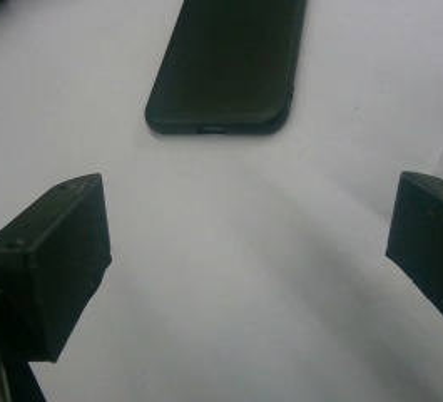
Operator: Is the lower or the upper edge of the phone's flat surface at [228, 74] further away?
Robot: Upper
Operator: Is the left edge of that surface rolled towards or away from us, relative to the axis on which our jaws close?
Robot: Away
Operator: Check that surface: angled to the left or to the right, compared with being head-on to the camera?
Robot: Left
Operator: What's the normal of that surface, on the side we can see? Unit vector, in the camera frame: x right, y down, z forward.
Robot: x=-0.29, y=-0.42, z=-0.86
